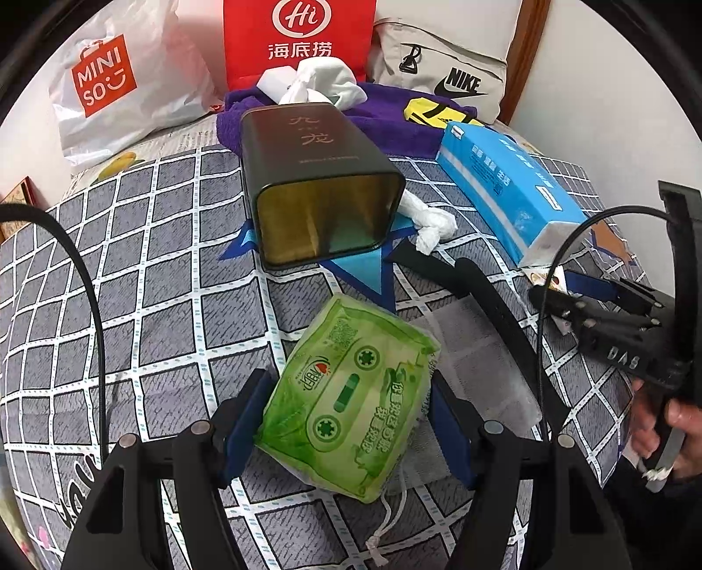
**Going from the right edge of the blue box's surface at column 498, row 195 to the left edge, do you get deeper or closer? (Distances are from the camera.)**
Deeper.

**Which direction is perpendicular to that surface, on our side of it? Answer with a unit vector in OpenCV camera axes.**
[-0.97, 0.15, -0.21]

